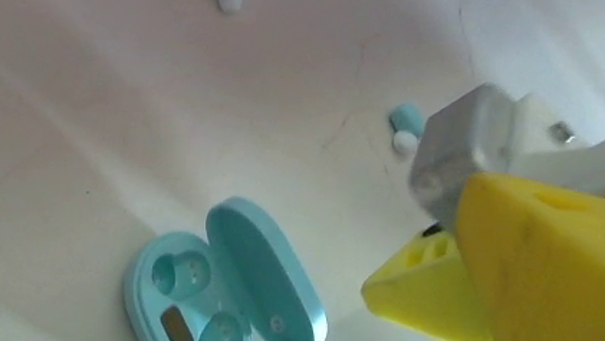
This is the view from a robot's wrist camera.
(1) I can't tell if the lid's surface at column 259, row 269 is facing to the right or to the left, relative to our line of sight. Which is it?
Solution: Left
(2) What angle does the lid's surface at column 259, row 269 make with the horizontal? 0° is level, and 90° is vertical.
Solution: 89°
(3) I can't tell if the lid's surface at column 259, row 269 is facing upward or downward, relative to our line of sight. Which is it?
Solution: Down
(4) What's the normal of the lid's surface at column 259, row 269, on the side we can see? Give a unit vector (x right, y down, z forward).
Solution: x=-0.57, y=0.47, z=-0.67
